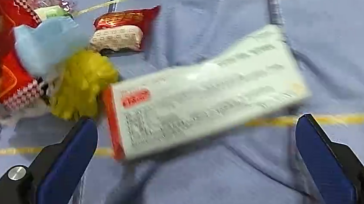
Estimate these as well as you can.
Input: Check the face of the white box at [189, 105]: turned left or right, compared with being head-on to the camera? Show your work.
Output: Normal (right, down, forward): [-0.17, -0.24, -0.96]
Result: Left
